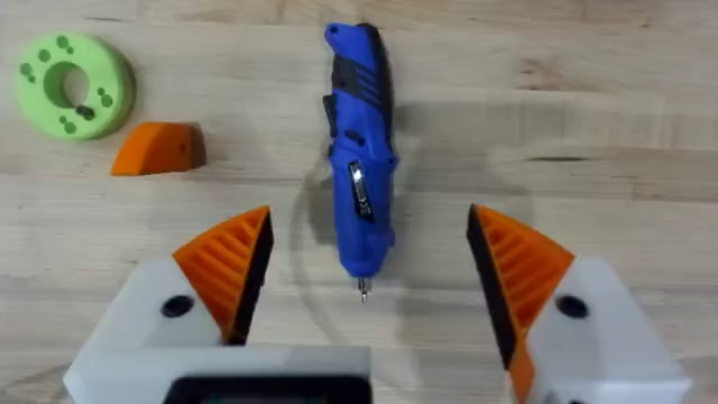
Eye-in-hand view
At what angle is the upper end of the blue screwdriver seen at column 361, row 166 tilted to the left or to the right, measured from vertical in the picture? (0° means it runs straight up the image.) to the left by 2 degrees
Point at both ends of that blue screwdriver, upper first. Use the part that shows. column 357, row 23 and column 365, row 302
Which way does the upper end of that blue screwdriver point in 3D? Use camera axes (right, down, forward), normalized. x=-0.03, y=-1.00, z=-0.07
